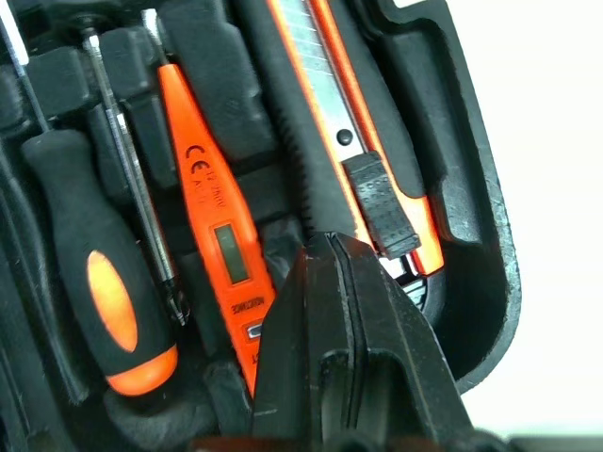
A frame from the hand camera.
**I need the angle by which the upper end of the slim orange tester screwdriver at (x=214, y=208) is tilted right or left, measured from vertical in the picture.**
left by 17°

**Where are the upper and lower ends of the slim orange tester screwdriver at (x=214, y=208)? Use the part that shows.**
(x=152, y=8) and (x=270, y=386)

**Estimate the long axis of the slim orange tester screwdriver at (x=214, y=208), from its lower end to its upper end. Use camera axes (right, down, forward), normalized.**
[-0.31, -0.95, 0.05]

